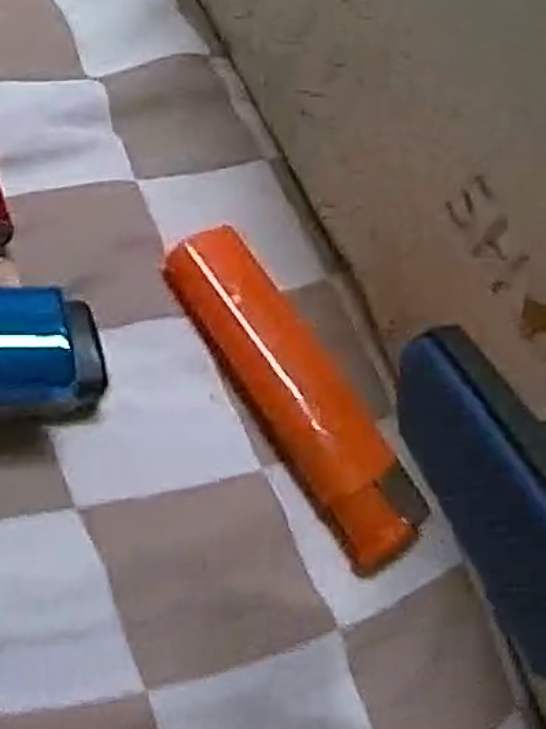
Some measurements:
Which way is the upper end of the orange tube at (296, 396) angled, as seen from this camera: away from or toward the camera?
Away
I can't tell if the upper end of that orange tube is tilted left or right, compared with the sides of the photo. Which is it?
Left
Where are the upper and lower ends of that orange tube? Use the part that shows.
(190, 235) and (398, 556)
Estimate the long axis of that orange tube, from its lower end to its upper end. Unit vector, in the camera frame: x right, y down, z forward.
[-0.54, -0.81, 0.23]
